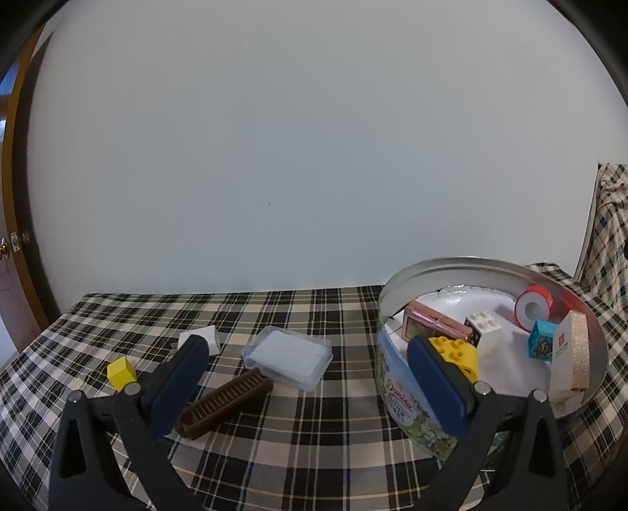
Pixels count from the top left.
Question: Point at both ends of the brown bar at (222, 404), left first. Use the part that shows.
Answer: (177, 432) and (266, 373)

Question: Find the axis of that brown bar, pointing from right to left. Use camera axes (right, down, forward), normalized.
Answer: [-0.64, 0.29, -0.71]

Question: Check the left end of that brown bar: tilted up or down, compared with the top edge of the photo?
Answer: Down

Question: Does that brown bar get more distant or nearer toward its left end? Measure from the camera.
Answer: Nearer

